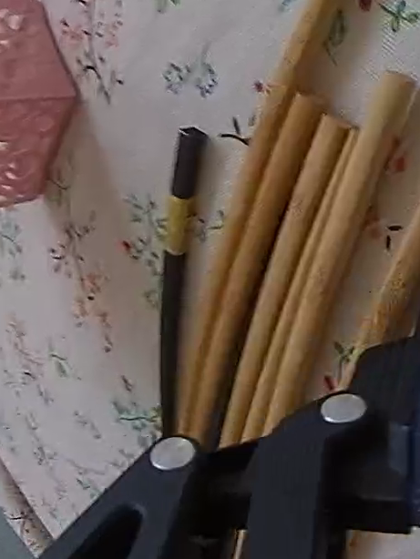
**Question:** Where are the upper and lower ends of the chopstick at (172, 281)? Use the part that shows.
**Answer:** (192, 127) and (168, 437)

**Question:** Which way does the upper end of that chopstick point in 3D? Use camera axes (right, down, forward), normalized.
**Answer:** [0.12, -0.83, -0.54]

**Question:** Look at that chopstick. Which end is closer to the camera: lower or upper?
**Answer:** The upper end

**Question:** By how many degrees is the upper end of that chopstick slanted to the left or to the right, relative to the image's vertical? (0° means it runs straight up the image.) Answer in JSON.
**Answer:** {"direction": "right", "degrees": 4}

